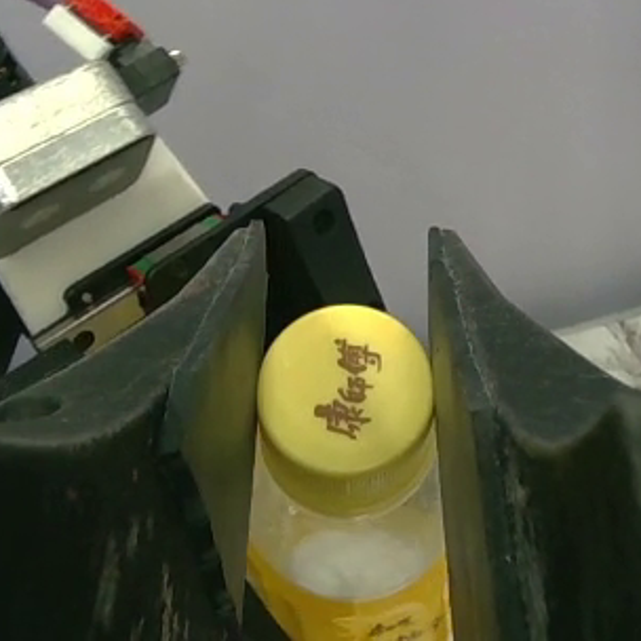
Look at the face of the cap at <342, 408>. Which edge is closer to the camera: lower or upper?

lower

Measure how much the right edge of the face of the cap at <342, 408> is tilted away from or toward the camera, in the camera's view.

toward by 2 degrees

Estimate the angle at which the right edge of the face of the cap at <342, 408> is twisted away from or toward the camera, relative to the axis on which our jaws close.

away by 1 degree

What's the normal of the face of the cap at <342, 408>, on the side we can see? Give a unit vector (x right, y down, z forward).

(-0.06, -0.44, -0.90)

